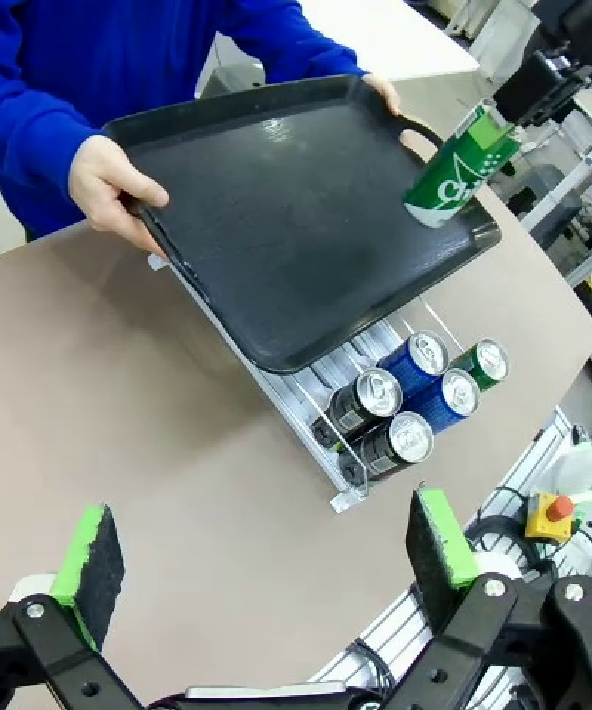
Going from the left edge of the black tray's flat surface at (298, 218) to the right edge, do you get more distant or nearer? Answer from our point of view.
more distant
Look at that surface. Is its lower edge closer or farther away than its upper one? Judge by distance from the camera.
closer
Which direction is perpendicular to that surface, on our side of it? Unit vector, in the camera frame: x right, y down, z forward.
[0.38, -0.40, -0.84]
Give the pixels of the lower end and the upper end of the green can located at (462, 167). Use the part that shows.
(416, 219) and (508, 115)
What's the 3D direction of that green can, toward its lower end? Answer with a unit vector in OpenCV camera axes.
[-0.31, 0.33, 0.89]
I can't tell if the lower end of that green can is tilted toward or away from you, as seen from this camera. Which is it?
away from me
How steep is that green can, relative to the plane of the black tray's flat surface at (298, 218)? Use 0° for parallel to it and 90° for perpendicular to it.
84°
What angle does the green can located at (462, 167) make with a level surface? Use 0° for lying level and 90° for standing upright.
82°
